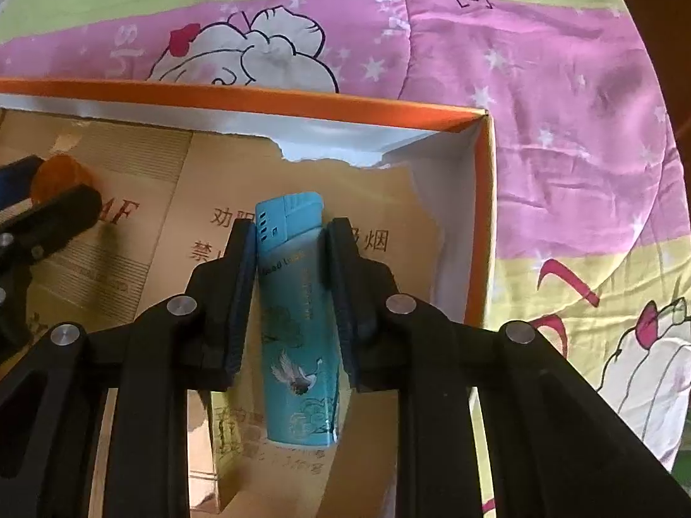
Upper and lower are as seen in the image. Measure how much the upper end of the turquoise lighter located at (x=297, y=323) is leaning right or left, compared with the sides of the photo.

left by 3°

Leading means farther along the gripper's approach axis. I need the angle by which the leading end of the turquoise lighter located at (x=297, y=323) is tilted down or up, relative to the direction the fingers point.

up by 44°

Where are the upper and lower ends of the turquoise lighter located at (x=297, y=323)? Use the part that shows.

(x=290, y=193) and (x=305, y=450)

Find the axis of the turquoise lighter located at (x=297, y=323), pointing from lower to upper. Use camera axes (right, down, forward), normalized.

(-0.10, -0.98, 0.20)

